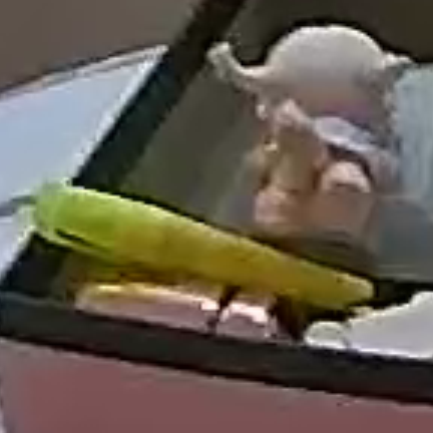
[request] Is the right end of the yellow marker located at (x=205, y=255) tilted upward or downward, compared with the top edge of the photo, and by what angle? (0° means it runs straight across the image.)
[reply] downward by 16°
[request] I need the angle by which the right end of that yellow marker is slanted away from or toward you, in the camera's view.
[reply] away from me by 26°
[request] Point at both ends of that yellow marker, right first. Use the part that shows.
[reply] (x=381, y=301) and (x=31, y=204)
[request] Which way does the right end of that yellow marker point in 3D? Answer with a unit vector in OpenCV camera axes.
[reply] (0.87, 0.25, 0.43)
